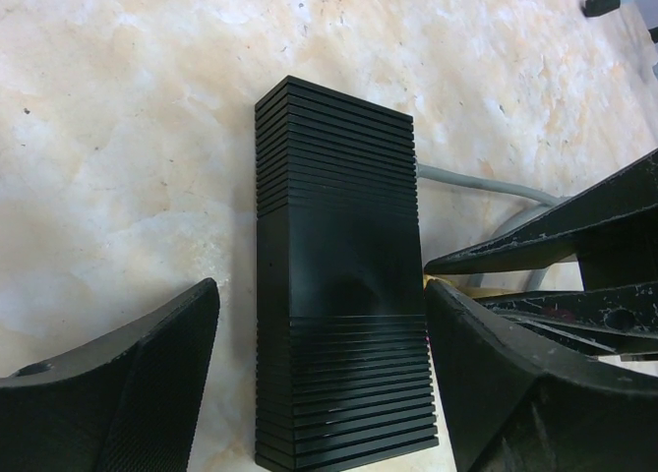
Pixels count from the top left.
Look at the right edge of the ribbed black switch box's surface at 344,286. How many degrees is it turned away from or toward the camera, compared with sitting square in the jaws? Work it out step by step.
Normal (right, down, forward): (0.53, -0.18, -0.83)
Line between the fingertips: (1.00, 0.00, 0.02)
Result: Away by 31°
